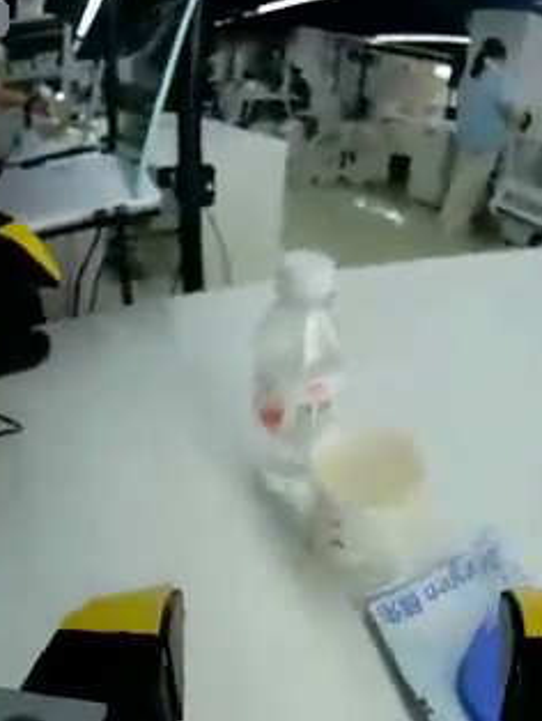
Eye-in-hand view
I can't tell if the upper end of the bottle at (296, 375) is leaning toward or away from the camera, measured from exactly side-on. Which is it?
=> toward
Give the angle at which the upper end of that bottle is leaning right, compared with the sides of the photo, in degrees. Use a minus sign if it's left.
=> 6
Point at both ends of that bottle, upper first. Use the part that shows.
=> (311, 252) and (283, 498)
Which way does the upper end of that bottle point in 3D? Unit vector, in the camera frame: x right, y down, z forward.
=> (0.08, -0.89, -0.44)
